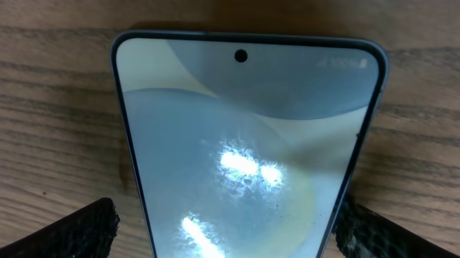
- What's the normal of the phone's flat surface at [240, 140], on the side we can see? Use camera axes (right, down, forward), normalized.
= x=-0.12, y=0.45, z=-0.89
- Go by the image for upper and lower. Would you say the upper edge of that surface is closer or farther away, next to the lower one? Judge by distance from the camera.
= Closer.
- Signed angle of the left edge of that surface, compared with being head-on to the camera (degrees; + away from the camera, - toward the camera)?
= 5
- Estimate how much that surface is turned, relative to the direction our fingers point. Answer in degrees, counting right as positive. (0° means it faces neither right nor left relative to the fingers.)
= -6
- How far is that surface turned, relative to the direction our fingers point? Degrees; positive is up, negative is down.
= -1
